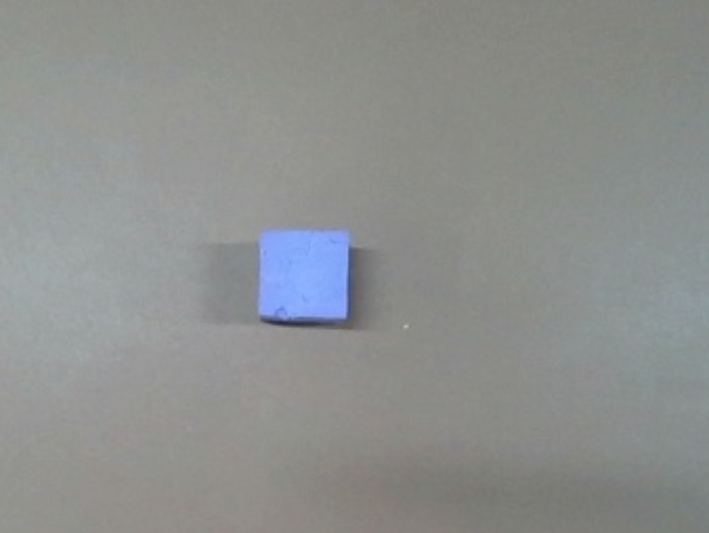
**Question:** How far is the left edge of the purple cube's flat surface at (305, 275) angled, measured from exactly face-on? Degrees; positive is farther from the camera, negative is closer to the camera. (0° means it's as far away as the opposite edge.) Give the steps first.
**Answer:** Normal (right, down, forward): [0.13, -0.16, -0.98]
Result: -4

